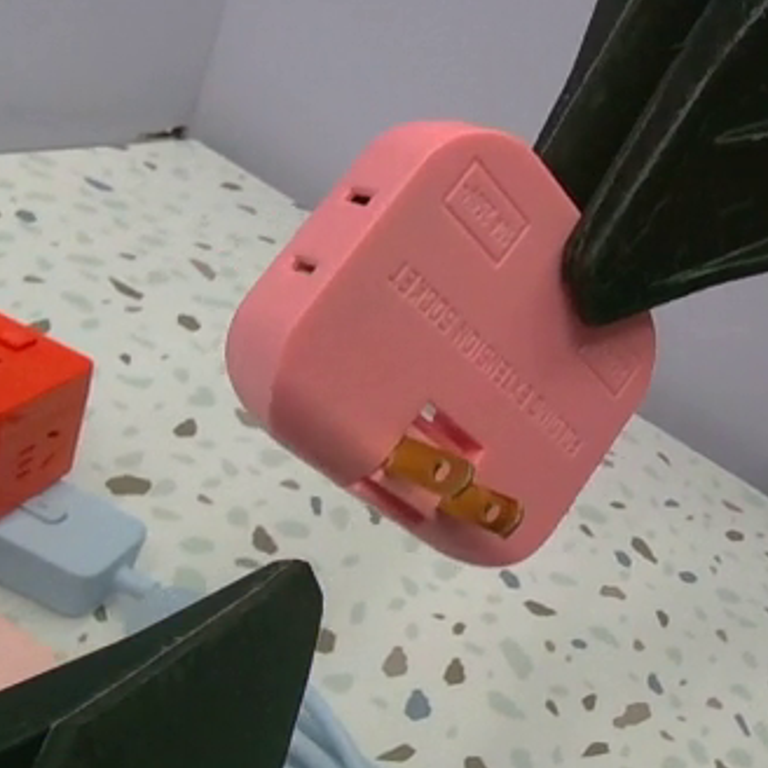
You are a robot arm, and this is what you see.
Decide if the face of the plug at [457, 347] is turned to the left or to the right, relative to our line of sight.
right
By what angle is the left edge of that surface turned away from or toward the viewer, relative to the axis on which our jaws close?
44° toward
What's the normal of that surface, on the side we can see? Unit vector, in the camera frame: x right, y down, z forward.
(0.50, 0.21, -0.84)
